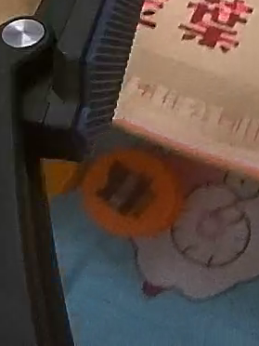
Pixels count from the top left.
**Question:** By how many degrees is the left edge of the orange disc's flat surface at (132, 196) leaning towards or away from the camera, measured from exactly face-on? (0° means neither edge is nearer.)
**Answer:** 14 degrees away

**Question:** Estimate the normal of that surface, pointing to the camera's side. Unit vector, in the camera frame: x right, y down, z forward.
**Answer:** [-0.25, -0.02, -0.97]

